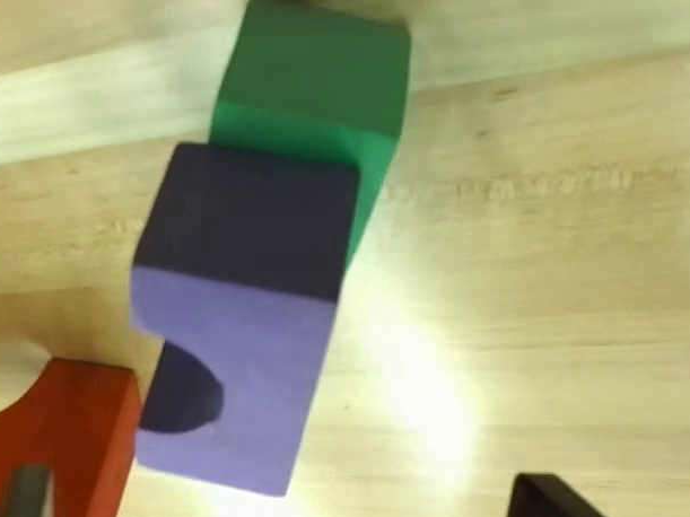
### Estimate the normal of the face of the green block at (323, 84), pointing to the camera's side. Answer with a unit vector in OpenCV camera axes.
x=0.21, y=-0.70, z=-0.68

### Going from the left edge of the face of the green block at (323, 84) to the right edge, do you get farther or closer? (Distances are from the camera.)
farther

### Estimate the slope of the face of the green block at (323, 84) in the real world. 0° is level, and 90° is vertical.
89°

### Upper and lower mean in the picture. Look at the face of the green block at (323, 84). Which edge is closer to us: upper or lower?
lower

